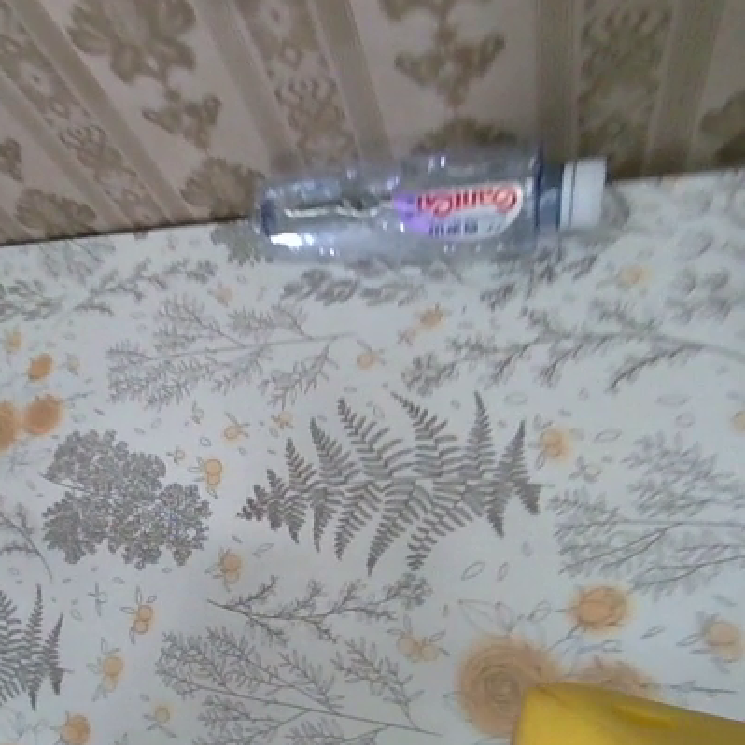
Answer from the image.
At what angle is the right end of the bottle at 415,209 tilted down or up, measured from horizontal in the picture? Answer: 4° up
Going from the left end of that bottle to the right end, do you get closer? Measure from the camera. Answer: yes
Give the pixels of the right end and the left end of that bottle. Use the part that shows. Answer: 603,196 and 252,221
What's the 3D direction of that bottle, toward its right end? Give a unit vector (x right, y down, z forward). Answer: (0.95, 0.06, -0.30)
